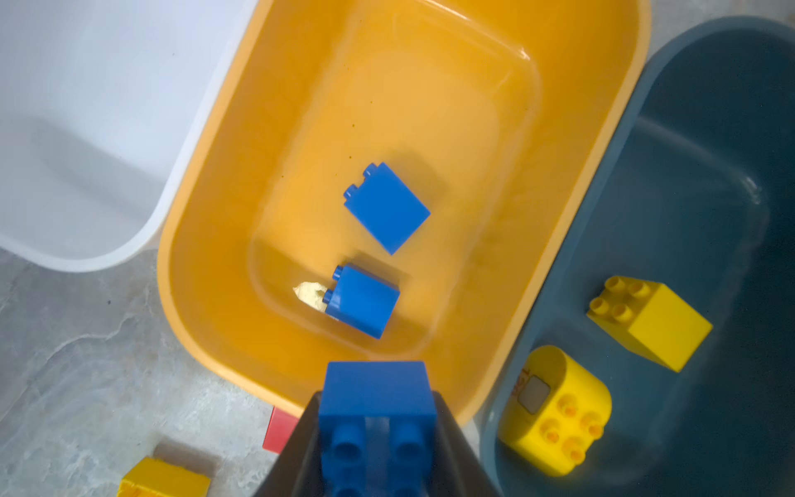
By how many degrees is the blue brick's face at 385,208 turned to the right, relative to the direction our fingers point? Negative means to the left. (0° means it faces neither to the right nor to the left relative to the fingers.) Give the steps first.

Normal (right, down, forward): x=0.06, y=0.03, z=-1.00
Fingers: x=-0.07, y=-0.45, z=0.89
Result: -2

